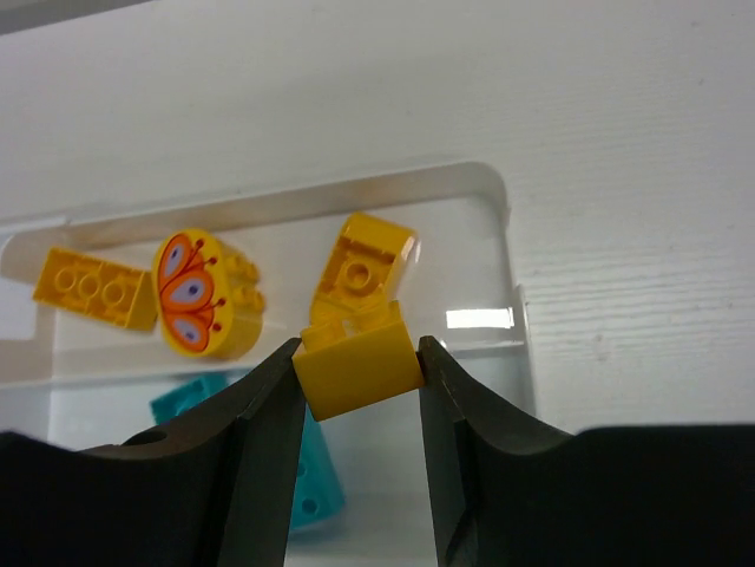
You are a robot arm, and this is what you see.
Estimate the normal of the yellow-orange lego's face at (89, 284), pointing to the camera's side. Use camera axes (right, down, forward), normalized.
(-0.15, -0.12, -0.98)
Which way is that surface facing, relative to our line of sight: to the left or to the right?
Left.
